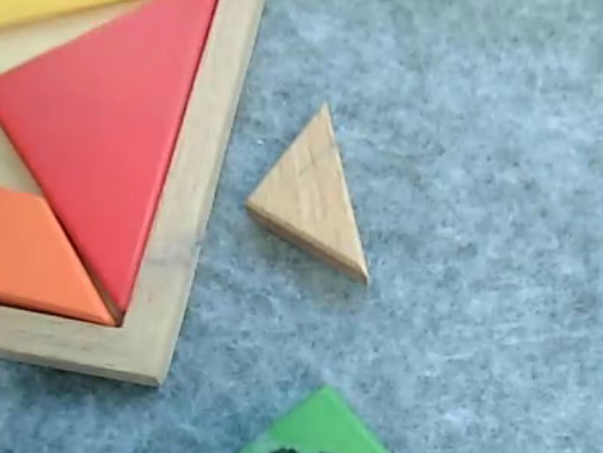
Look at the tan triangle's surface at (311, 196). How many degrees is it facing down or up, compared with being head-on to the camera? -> up by 28°
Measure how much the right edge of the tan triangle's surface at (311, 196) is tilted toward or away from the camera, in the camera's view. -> toward by 1°
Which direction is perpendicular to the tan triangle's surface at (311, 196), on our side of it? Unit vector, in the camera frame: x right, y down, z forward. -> [-0.02, -0.44, -0.90]
